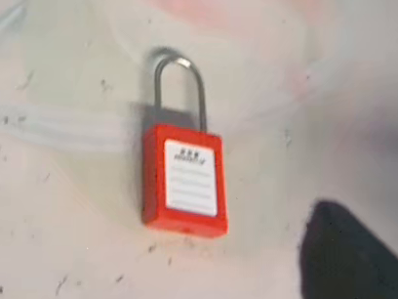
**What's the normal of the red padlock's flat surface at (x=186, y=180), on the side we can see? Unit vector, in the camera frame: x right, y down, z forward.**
x=0.42, y=-0.24, z=-0.87

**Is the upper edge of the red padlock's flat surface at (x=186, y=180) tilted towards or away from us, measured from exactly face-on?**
away

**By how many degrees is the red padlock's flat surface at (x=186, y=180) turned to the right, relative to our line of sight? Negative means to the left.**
24

